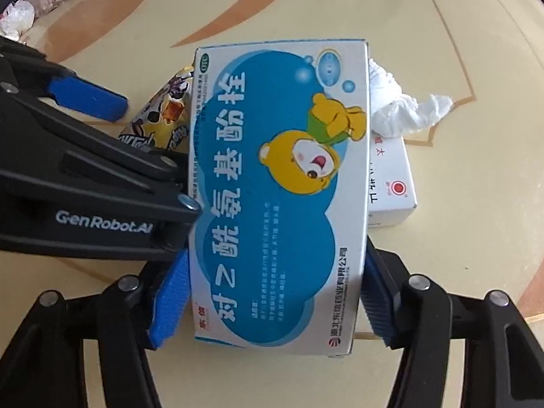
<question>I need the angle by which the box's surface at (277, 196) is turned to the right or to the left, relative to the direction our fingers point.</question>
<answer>13° left</answer>
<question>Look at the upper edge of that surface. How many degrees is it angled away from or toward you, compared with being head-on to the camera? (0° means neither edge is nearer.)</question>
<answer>4° toward</answer>
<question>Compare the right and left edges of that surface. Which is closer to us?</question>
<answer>right</answer>
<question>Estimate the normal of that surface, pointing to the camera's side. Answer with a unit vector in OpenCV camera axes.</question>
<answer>x=-0.21, y=0.10, z=-0.97</answer>
